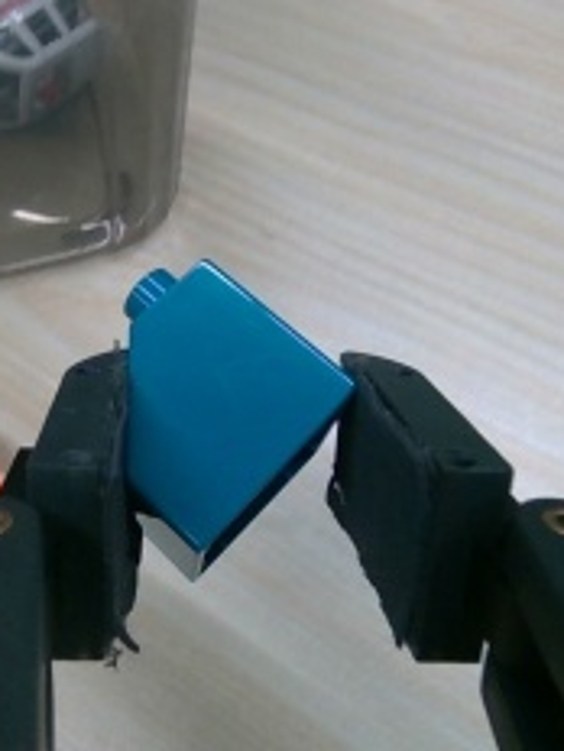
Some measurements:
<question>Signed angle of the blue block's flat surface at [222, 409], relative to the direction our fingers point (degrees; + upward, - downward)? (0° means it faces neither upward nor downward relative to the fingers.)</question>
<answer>37</answer>
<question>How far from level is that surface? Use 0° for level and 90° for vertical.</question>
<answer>11 degrees.</answer>
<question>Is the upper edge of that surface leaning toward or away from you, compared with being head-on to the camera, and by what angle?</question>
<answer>15 degrees away from me.</answer>
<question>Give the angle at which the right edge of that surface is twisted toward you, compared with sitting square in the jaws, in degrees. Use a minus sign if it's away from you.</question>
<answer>6</answer>
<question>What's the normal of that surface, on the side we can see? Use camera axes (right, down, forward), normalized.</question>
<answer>[0.04, -0.31, -0.95]</answer>
